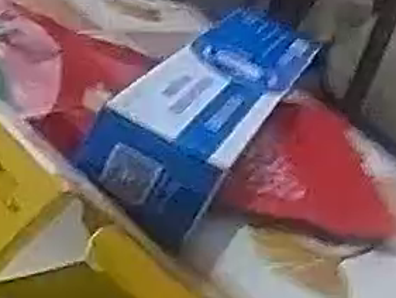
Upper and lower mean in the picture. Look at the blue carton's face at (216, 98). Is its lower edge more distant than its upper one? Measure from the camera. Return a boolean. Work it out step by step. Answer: Normal (right, down, forward): [0.42, -0.81, -0.41]
Result: false
